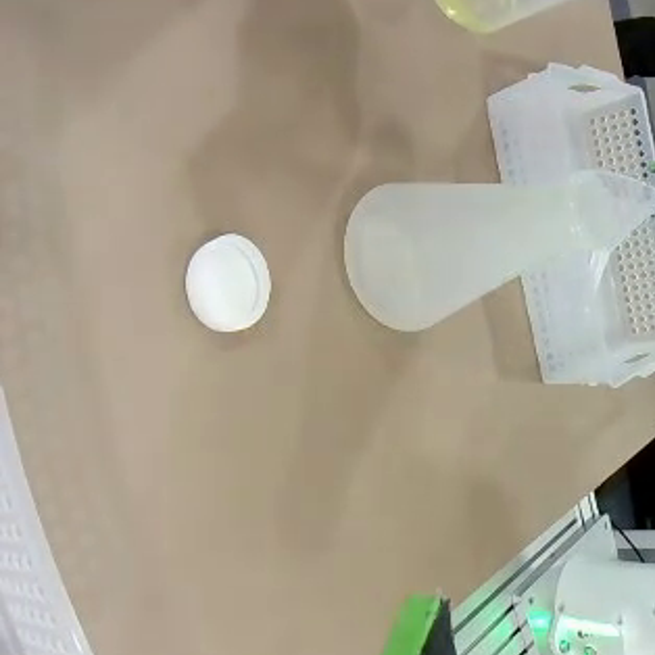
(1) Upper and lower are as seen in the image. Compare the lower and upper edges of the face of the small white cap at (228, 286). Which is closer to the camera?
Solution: the lower edge
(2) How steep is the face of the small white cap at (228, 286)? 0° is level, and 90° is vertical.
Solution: 3 degrees
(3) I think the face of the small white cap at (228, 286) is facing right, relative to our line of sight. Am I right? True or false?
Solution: true
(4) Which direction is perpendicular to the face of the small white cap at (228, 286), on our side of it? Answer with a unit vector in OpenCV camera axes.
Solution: x=0.65, y=-0.10, z=-0.75
